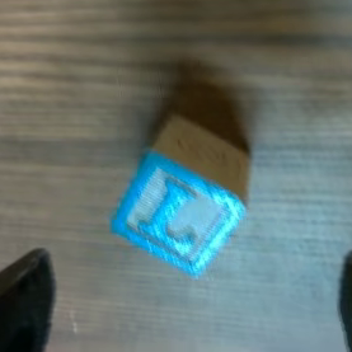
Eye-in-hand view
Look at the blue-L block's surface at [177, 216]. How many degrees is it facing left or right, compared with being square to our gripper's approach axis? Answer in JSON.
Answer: {"direction": "left", "degrees": 9}
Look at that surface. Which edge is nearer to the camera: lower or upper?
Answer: the upper edge
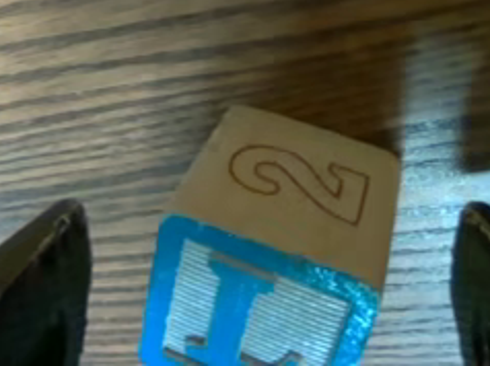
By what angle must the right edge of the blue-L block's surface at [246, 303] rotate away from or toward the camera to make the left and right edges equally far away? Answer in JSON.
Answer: {"turn": "away", "degrees": 19}
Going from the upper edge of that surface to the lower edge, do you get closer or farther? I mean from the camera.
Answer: farther
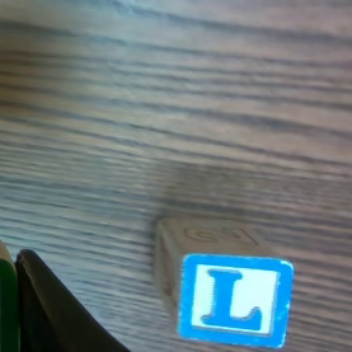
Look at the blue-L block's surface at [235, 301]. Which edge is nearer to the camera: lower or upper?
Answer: the upper edge
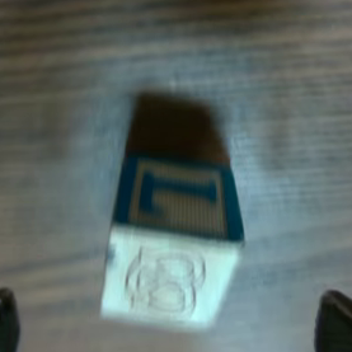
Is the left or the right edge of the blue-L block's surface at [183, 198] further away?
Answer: the right edge
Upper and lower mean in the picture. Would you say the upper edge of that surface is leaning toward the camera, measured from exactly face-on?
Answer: nope
